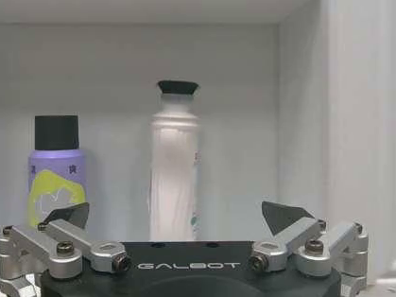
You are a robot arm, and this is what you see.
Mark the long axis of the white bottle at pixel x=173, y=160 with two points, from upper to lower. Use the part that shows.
x=175, y=81 and x=172, y=241
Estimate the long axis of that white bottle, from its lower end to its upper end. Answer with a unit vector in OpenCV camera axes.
[0.02, -1.00, -0.01]
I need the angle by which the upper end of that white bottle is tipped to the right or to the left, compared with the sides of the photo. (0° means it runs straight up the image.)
1 degree to the right
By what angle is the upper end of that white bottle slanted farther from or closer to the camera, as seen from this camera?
3 degrees closer to the camera
